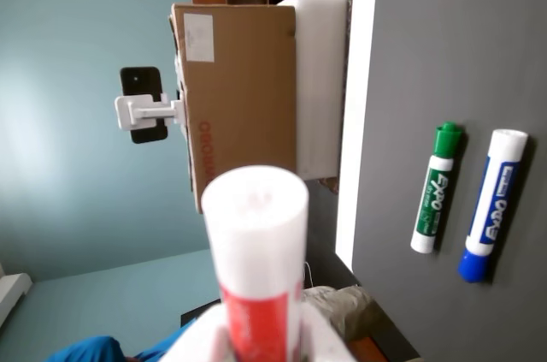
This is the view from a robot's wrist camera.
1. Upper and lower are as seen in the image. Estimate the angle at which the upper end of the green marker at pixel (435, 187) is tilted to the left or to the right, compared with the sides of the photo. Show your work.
Ends: upper (449, 122); lower (421, 252)
Result: 12 degrees right
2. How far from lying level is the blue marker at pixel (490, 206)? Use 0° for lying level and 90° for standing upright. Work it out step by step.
Ends: lower (469, 282); upper (511, 129)
Axis, upper to lower (right, down, forward): [0.01, 0.92, 0.40]
Up: [-0.97, 0.10, -0.24]
Result: 0 degrees
